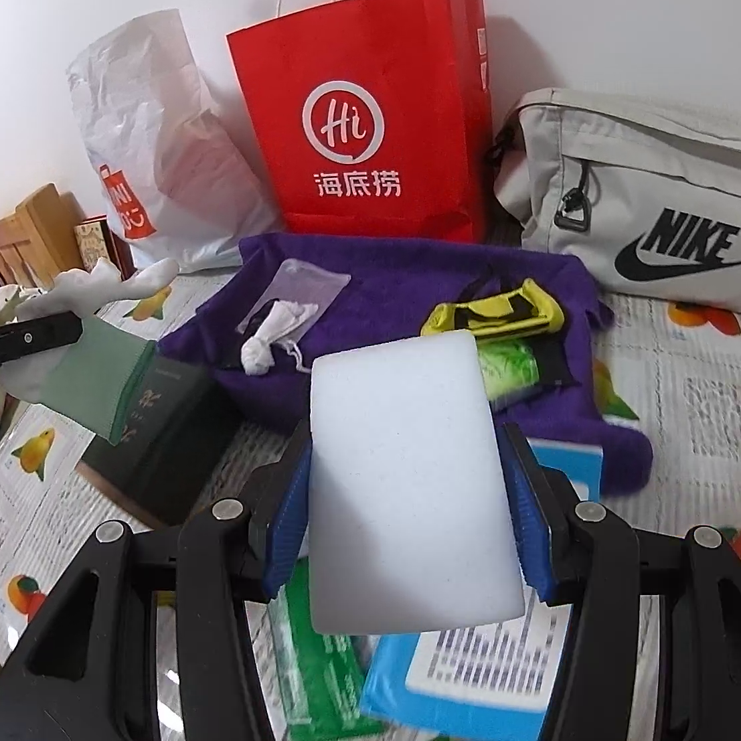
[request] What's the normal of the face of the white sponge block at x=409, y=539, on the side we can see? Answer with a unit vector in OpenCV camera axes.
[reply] [-0.28, -0.23, -0.93]
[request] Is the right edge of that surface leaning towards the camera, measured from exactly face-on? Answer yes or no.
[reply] Yes.
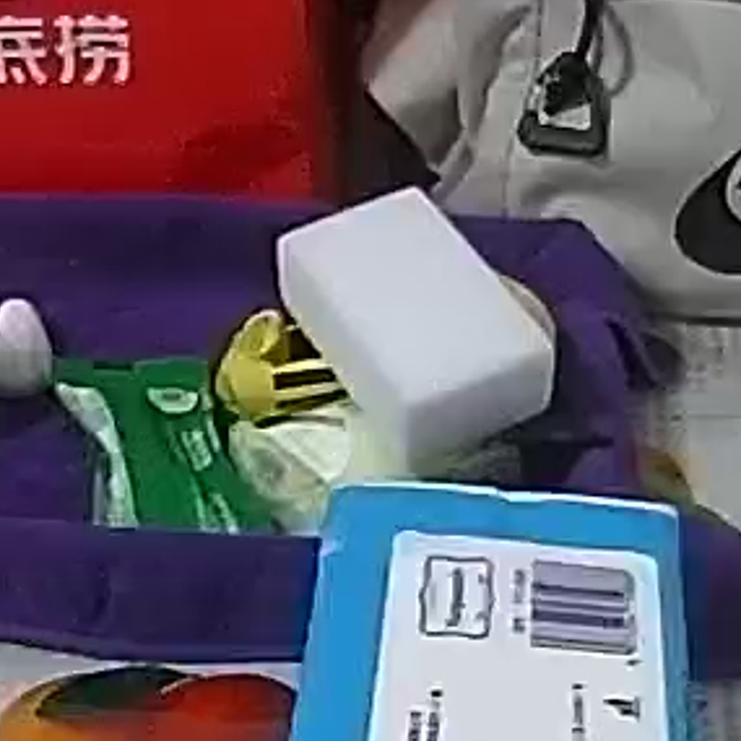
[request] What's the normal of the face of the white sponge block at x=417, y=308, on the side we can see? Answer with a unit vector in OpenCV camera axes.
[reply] [-0.01, -0.64, -0.77]
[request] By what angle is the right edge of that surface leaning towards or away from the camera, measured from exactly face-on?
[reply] Away by 1 degree.
